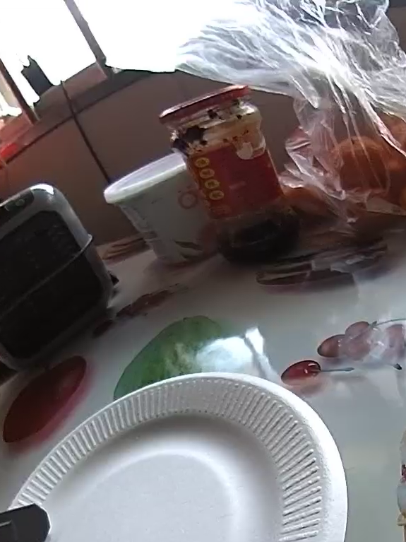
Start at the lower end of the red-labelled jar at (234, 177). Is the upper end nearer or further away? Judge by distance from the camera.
nearer
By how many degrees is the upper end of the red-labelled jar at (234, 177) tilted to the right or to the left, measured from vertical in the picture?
20° to the left
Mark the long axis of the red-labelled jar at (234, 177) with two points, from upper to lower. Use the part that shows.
(204, 95) and (263, 261)
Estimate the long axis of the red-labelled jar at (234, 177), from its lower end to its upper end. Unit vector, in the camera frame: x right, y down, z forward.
[-0.36, -0.85, -0.39]
